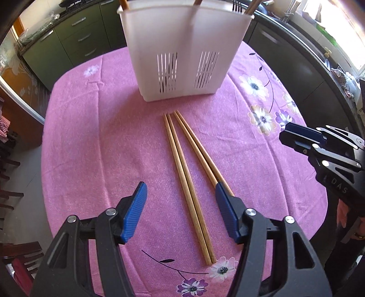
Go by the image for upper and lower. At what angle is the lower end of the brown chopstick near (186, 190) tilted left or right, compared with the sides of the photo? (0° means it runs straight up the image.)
right by 17°
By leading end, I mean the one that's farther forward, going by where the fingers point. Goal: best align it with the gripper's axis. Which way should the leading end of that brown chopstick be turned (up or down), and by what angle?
turn it down by 59°
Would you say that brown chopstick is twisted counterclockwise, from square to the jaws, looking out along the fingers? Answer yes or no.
yes
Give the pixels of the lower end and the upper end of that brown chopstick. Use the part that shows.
(209, 265) and (164, 114)
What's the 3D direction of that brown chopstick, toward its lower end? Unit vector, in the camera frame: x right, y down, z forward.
(0.28, 0.92, -0.27)
